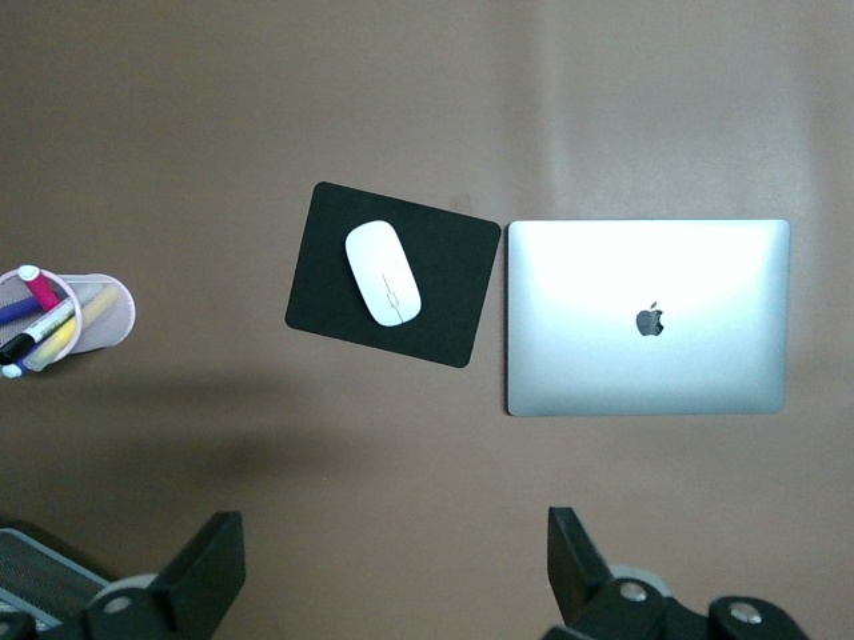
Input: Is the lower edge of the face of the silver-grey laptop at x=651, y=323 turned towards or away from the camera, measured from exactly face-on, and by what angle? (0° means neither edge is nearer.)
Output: 4° away from the camera
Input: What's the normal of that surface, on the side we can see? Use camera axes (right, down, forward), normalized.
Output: x=-0.01, y=0.05, z=-1.00
